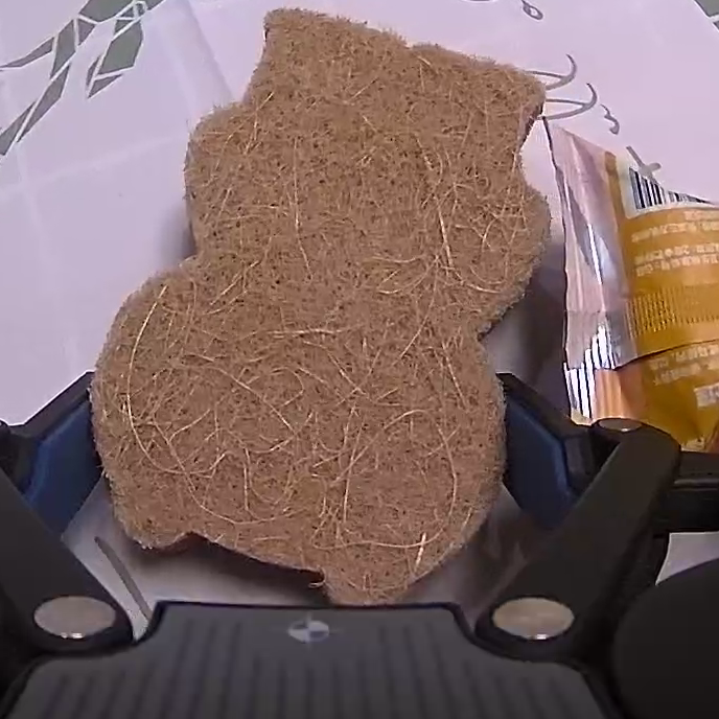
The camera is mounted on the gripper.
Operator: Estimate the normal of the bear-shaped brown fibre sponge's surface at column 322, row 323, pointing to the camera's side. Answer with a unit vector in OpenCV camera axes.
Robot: [0.10, -0.26, -0.96]
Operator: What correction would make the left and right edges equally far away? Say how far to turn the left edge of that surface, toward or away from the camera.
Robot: turn it away from the camera by 3 deg
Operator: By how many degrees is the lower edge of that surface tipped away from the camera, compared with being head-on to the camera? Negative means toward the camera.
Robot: -17
